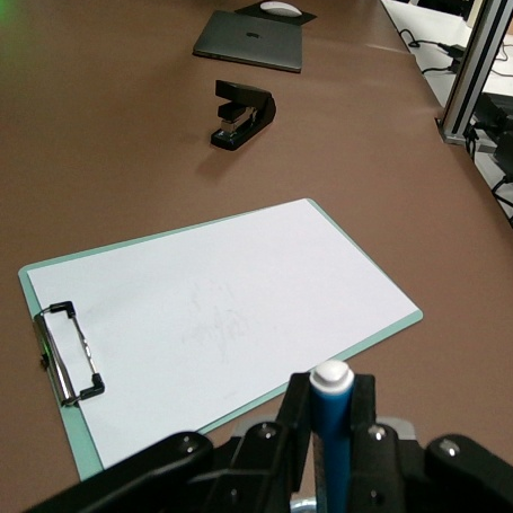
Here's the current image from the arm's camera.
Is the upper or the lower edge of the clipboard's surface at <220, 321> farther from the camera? The upper edge.
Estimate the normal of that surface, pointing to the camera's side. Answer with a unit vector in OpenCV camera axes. x=0.07, y=-0.74, z=-0.67
